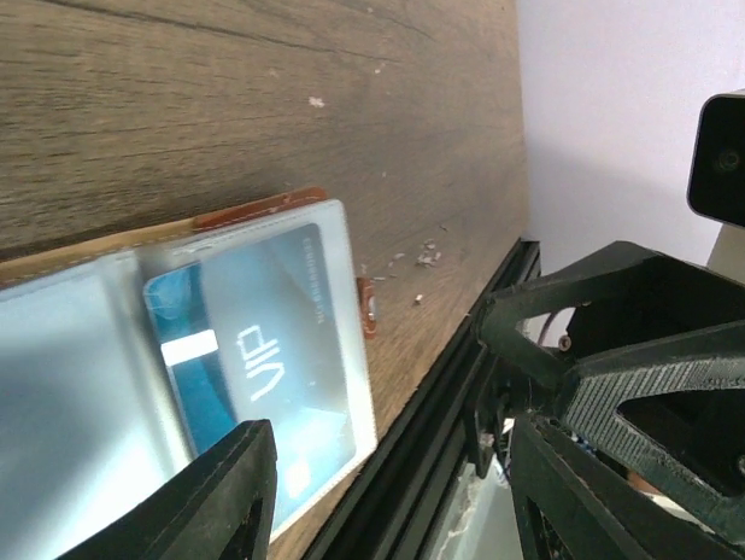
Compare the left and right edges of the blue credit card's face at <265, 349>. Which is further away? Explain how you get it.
Normal (right, down, forward): (0.79, 0.04, -0.61)
Result: right
